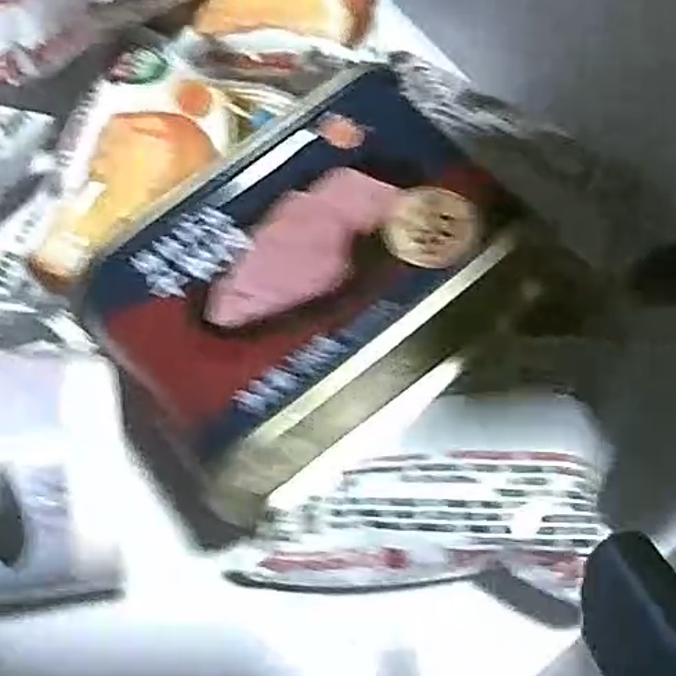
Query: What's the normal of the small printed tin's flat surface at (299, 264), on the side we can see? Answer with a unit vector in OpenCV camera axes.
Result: x=-0.07, y=-0.36, z=-0.93
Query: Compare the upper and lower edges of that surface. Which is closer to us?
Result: The lower edge.
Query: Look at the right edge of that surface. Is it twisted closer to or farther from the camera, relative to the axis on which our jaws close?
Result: Closer to the camera.
